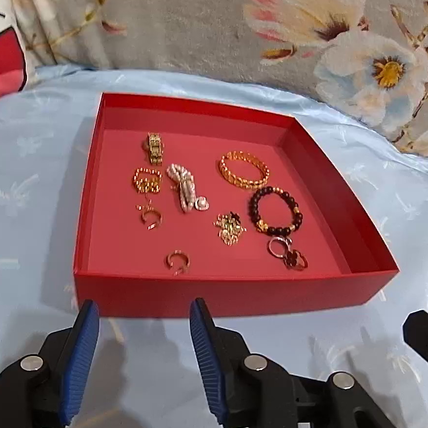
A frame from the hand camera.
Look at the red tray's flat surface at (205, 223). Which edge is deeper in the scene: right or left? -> The right edge.
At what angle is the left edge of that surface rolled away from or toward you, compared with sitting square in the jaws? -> 5° toward me.
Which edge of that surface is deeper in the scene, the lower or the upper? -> The upper edge.
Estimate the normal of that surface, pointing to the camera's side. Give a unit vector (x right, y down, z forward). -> [0.27, -0.69, -0.67]
